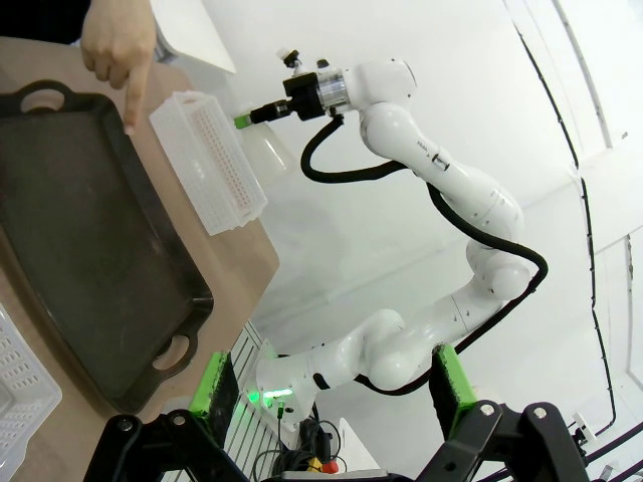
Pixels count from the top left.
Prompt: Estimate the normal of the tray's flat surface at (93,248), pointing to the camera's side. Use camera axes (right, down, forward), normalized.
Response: (0.89, -0.39, -0.22)

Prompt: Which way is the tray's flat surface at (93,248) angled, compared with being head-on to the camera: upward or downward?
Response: upward

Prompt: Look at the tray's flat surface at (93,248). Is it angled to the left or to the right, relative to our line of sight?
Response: to the right

